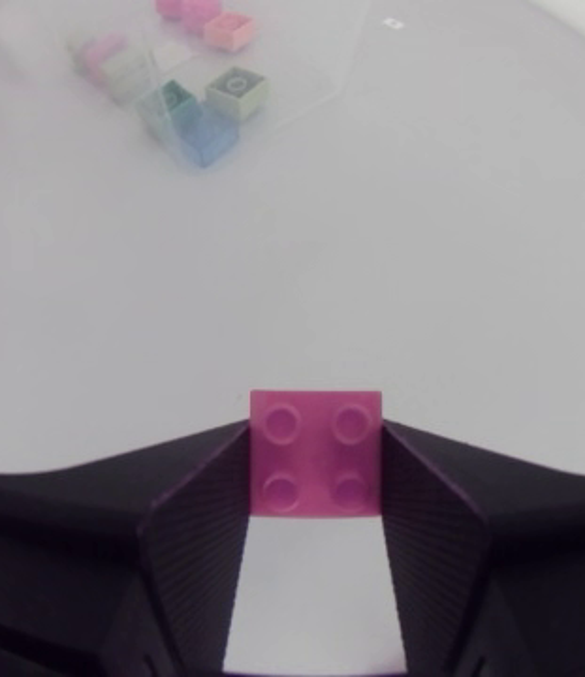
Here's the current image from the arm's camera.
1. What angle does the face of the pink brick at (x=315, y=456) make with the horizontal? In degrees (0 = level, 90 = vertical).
14°
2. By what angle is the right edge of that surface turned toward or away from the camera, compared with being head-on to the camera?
0°
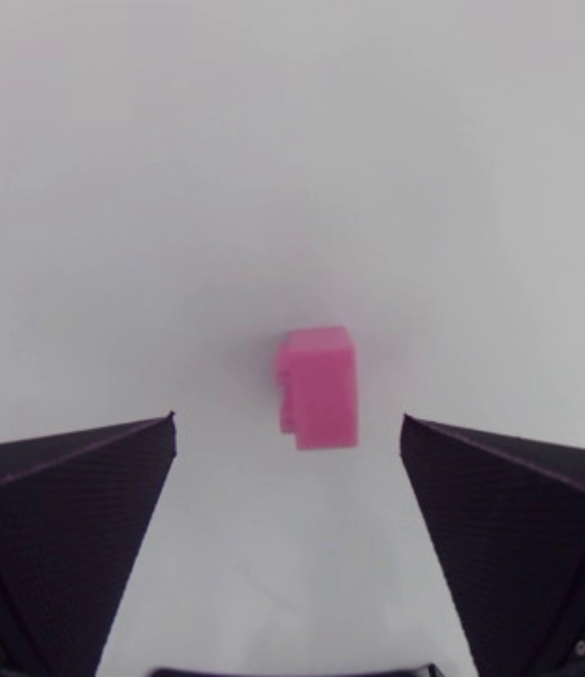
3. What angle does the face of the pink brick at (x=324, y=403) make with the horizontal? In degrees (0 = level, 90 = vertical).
3°
